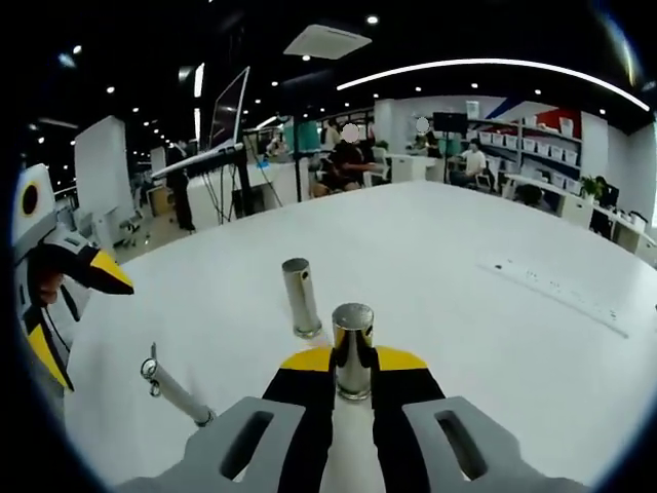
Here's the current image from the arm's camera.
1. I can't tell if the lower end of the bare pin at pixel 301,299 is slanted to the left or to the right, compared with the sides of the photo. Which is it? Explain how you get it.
Ends: lower 309,339; upper 293,258
Result: right
